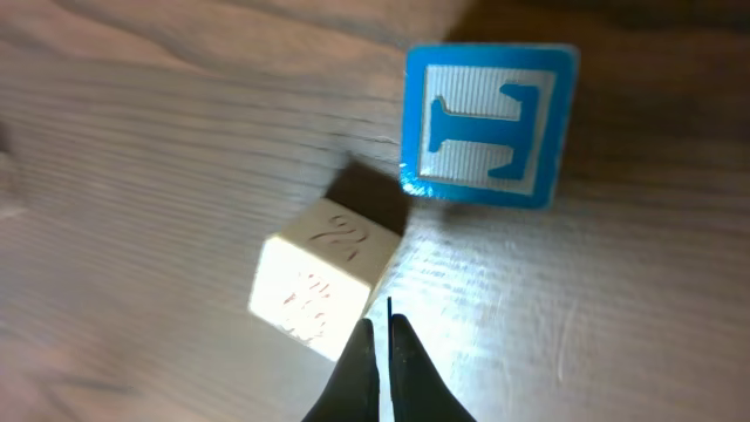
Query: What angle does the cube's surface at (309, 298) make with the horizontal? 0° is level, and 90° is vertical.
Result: 10 degrees
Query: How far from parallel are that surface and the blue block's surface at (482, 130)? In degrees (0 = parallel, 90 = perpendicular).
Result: 9 degrees
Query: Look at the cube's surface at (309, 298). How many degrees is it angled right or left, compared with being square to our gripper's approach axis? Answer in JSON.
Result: {"direction": "left", "degrees": 18}
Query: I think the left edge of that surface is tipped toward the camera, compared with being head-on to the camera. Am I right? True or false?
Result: False
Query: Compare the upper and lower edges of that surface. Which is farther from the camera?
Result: The lower edge
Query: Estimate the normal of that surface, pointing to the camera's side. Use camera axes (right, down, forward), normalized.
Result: (-0.30, 0.20, -0.93)
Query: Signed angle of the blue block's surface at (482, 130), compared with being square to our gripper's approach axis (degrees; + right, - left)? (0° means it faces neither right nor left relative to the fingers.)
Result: -18
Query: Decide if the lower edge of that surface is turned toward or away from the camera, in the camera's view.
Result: Away
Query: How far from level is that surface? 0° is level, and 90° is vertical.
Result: 2 degrees
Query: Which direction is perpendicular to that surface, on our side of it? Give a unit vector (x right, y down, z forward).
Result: (-0.30, 0.35, -0.89)
